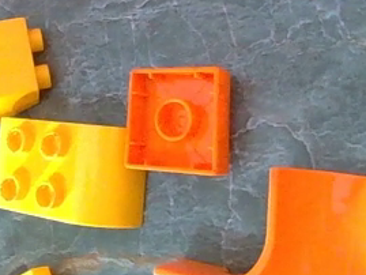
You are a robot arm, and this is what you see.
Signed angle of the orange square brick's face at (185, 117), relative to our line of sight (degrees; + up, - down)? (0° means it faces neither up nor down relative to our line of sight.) 5
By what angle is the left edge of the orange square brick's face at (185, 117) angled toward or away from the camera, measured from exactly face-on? 27 deg away
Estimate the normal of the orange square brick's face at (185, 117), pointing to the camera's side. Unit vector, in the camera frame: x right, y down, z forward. [-0.45, -0.05, -0.89]
